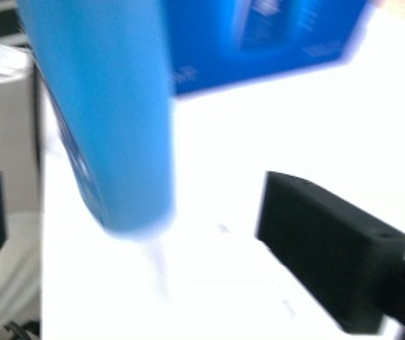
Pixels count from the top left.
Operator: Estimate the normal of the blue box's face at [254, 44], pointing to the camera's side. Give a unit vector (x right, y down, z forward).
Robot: x=0.30, y=0.75, z=-0.59
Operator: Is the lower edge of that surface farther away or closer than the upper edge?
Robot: farther away
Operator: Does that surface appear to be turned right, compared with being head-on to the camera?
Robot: yes
